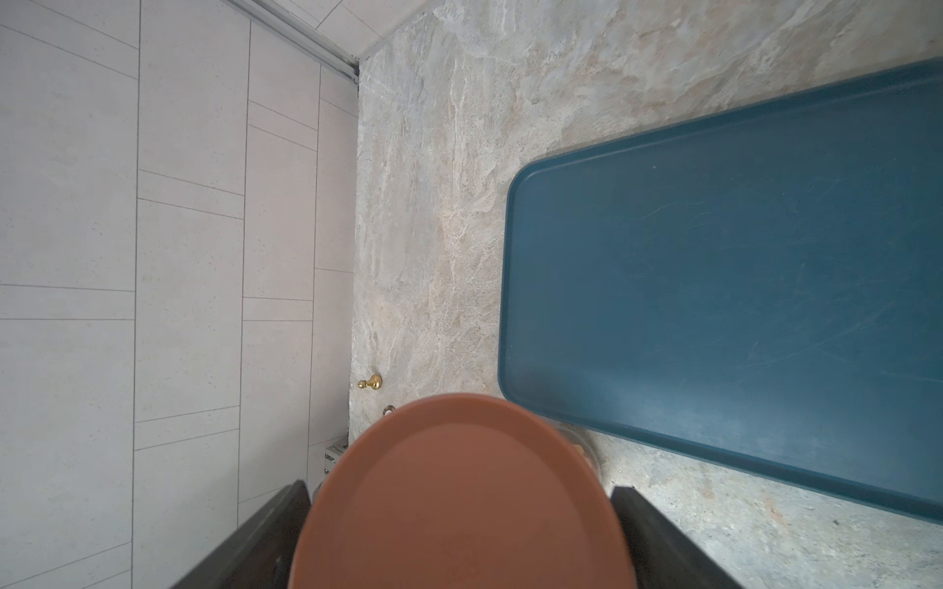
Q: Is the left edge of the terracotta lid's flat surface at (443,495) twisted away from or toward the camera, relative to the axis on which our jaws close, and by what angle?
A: away by 4°
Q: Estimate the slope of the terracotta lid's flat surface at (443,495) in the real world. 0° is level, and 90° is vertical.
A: 42°
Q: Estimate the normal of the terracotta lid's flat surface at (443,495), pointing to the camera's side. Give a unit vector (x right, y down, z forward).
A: (-0.04, -0.45, -0.89)
